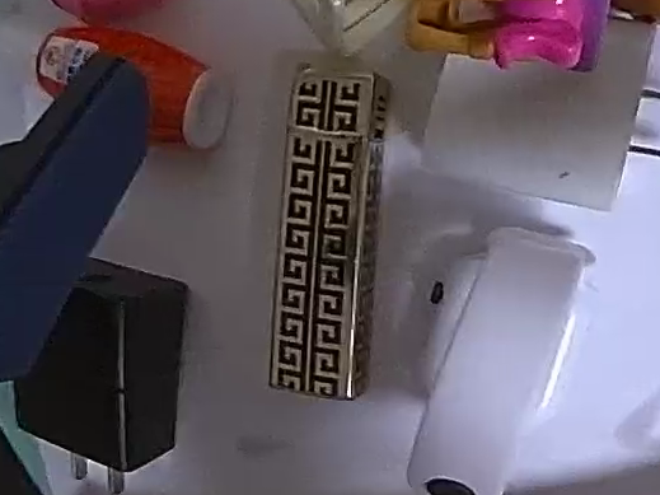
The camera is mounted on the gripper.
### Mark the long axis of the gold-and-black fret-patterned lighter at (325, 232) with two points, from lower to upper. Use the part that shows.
(315, 399) and (339, 63)

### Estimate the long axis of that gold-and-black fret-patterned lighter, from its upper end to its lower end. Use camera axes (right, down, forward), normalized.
(-0.08, 0.99, 0.13)

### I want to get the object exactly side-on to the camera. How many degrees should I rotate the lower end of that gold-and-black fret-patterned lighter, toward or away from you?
turn it toward me by 7 degrees

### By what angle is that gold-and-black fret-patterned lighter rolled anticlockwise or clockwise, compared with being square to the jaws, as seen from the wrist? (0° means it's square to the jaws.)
clockwise by 4 degrees

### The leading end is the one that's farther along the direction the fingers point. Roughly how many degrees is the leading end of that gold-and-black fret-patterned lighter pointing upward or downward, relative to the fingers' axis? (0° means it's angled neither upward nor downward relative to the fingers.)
up by 51 degrees

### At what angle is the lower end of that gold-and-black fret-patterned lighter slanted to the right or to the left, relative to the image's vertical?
left by 4 degrees

